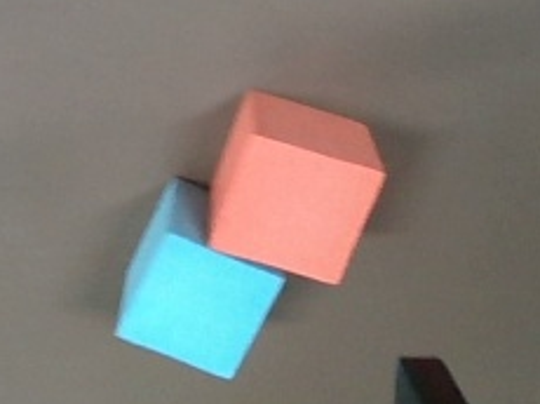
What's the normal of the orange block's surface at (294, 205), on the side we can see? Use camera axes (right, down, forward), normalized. x=0.05, y=0.43, z=-0.90
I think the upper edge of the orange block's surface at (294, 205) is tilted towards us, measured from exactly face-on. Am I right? yes
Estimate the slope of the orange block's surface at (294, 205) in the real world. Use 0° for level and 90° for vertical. 1 deg
